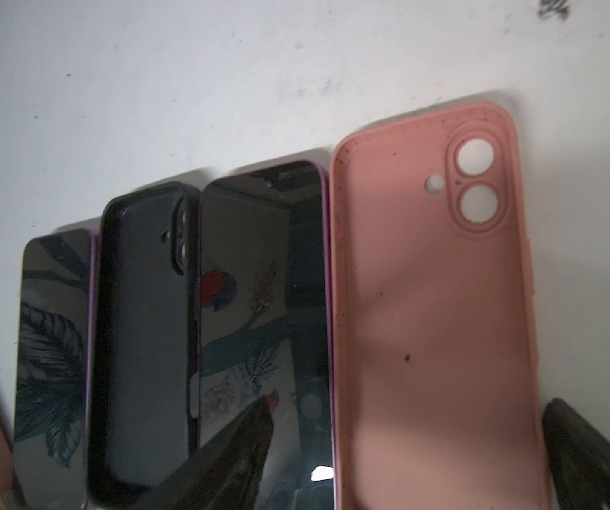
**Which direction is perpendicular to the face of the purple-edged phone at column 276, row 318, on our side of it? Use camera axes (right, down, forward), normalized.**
(-0.57, -0.08, -0.82)

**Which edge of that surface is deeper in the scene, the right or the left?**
Left

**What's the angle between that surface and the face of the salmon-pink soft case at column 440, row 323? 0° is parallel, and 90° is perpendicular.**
1 degree

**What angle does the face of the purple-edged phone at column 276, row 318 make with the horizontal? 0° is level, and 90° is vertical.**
1 degree

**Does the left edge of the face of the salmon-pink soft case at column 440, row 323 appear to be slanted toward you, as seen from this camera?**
No

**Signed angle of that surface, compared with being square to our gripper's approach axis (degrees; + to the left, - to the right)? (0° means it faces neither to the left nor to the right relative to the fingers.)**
19

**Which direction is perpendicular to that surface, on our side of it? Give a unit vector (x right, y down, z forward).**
(-0.58, -0.08, -0.81)

